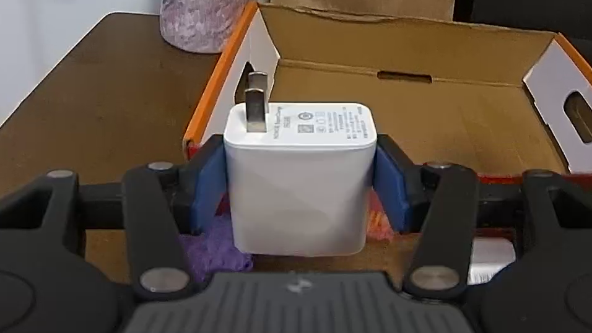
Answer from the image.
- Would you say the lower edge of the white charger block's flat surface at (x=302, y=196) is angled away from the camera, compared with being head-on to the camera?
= yes
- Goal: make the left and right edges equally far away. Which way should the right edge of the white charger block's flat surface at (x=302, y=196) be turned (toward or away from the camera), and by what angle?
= turn it 1 deg away from the camera
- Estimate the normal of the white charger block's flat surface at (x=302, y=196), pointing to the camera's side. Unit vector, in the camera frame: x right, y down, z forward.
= x=-0.03, y=0.52, z=-0.85
